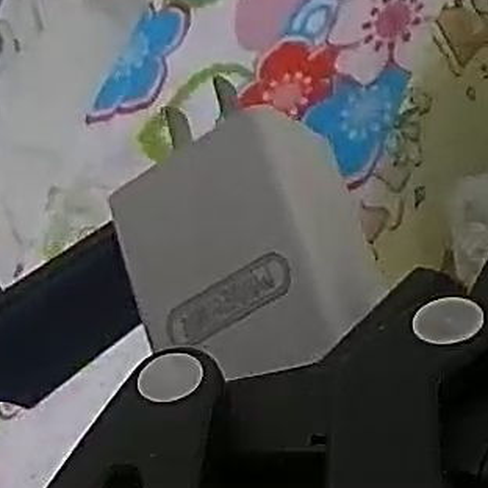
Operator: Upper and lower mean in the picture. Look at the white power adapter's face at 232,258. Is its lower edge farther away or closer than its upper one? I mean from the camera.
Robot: closer
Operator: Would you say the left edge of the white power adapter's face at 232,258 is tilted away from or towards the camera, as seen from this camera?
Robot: away
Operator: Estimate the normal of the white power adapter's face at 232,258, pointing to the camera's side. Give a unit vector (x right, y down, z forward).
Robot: x=-0.59, y=-0.19, z=-0.79
